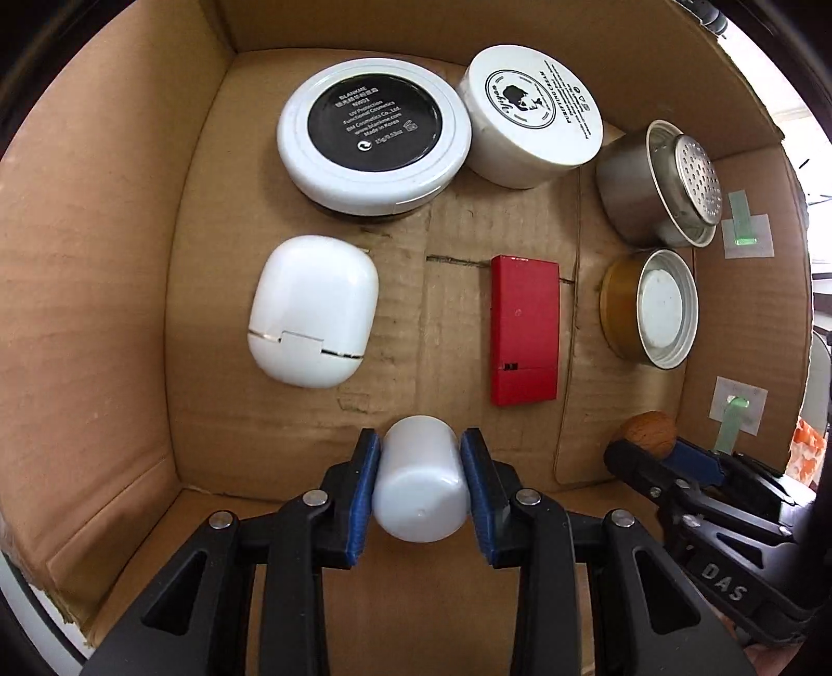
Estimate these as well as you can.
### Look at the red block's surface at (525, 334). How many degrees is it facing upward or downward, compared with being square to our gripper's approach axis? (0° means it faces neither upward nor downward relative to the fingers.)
Up by 8 degrees

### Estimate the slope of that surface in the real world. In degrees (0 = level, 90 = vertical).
1 degree

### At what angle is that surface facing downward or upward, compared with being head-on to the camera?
Down by 4 degrees

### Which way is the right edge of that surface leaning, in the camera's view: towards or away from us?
Away

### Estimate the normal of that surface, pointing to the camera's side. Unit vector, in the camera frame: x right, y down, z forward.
x=0.17, y=0.07, z=-0.98

